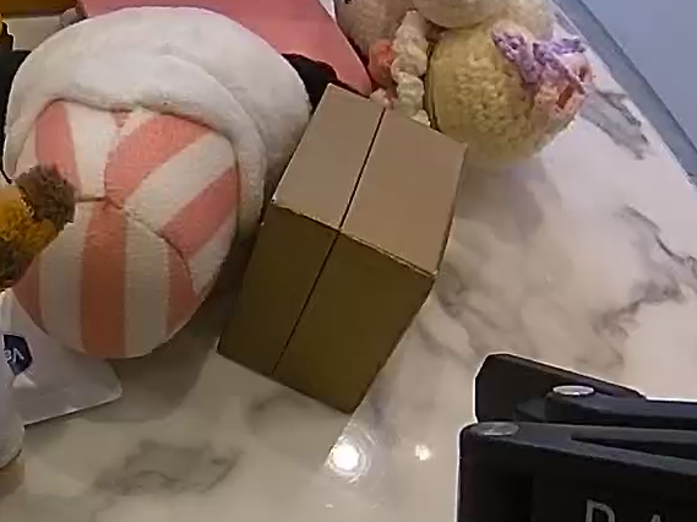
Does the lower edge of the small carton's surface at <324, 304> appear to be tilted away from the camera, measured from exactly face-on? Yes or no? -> Yes.
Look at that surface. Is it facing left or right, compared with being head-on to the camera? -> Left.
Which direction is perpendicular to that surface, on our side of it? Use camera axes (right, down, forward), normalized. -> (-0.20, 0.62, -0.76)
